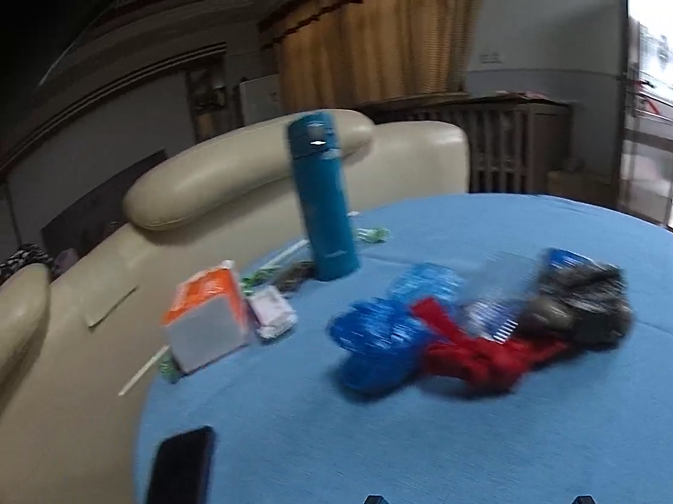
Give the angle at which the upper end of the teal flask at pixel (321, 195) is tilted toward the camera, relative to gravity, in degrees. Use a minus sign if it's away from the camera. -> 1
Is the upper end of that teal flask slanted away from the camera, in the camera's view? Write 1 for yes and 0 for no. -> 0
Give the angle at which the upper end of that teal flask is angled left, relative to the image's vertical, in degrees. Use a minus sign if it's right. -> 11
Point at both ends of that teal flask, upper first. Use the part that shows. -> (308, 113) and (340, 278)
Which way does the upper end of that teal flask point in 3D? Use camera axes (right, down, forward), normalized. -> [-0.23, -0.91, -0.35]
